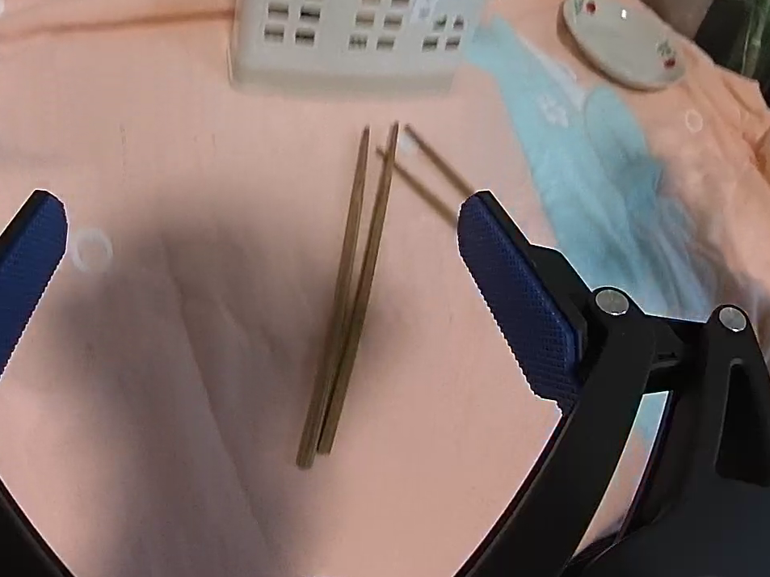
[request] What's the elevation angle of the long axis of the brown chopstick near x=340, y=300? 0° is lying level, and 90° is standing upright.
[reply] 0 deg
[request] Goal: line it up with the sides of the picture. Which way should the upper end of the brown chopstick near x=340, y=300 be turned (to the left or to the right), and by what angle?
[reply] turn it to the left by 11 deg
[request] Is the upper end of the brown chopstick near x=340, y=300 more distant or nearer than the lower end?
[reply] more distant
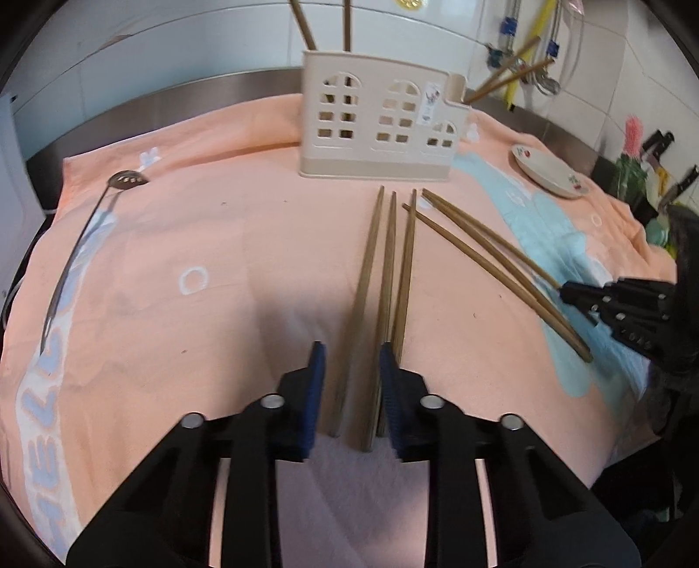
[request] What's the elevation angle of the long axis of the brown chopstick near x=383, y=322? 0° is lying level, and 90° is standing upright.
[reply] 0 deg
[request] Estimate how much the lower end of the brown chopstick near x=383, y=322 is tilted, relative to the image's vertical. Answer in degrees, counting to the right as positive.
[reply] -6
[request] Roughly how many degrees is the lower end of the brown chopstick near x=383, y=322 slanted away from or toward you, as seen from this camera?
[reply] toward me by 43 deg
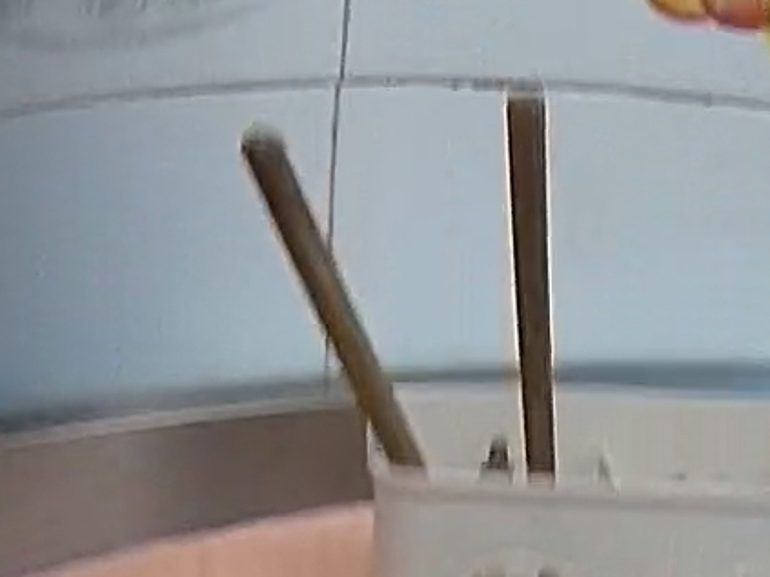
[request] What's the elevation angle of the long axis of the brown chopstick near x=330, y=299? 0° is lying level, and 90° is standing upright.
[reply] 63 deg
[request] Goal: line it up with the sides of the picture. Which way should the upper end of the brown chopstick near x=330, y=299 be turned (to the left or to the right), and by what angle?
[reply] turn it to the right by 25 deg
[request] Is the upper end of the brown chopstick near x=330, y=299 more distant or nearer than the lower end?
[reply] nearer
